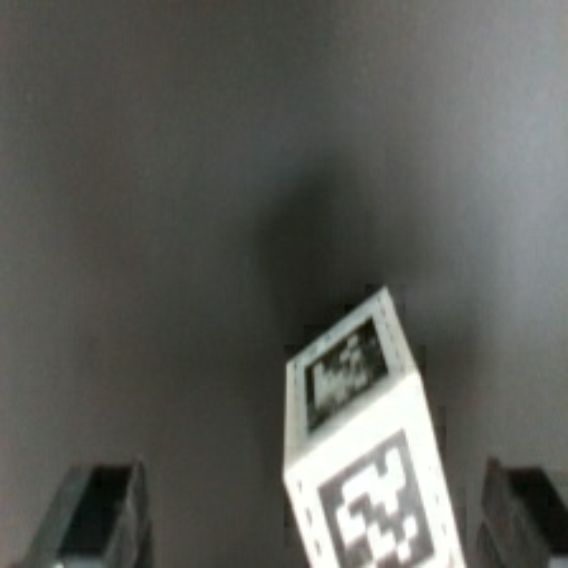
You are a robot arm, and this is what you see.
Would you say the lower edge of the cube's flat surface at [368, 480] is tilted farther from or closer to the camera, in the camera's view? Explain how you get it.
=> Normal (right, down, forward): x=-0.03, y=0.30, z=-0.95
Result: farther
